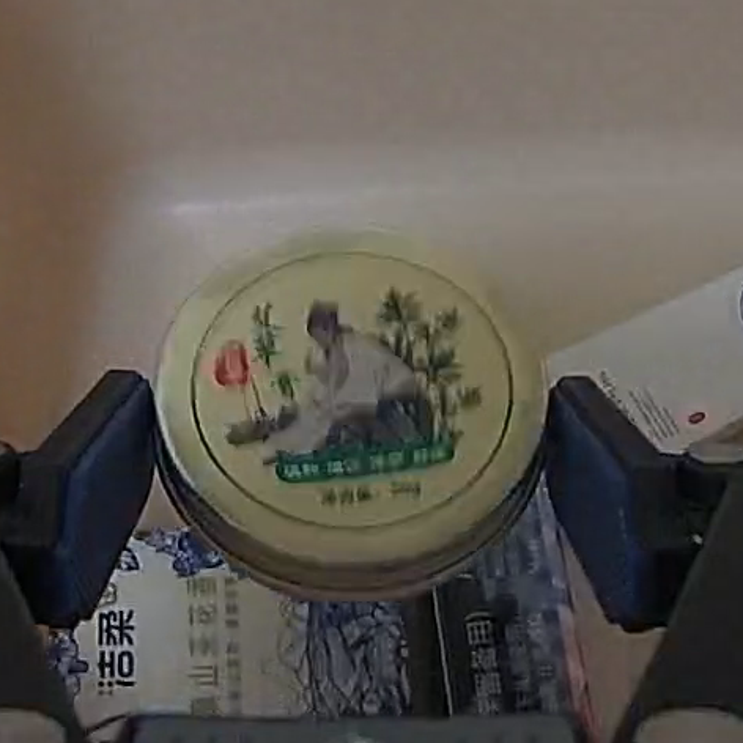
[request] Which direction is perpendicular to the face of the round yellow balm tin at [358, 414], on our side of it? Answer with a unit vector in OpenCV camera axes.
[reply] [-0.01, -0.43, -0.90]
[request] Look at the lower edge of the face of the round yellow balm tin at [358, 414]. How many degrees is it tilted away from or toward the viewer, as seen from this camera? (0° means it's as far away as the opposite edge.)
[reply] 24 degrees toward the viewer.
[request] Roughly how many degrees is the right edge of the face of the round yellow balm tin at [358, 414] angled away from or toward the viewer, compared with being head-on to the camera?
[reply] 1 degree toward the viewer.
